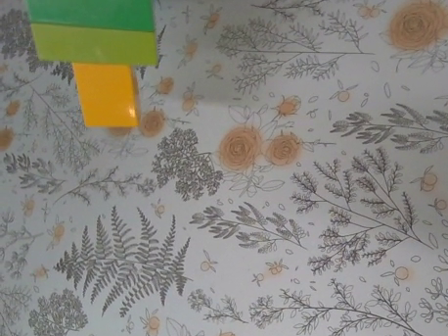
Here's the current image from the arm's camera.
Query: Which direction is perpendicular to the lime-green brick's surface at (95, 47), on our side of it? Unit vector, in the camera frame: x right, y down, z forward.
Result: [0.17, 0.29, -0.94]
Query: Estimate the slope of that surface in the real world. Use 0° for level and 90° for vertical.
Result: 57°
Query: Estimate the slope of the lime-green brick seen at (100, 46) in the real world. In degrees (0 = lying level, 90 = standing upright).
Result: 39°
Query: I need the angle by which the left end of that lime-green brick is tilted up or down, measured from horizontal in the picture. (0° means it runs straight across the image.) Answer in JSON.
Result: {"direction": "up", "degrees": 4}
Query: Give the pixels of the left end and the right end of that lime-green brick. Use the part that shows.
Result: (35, 41) and (157, 50)
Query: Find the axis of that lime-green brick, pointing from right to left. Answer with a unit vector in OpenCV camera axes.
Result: [-0.99, 0.05, -0.16]
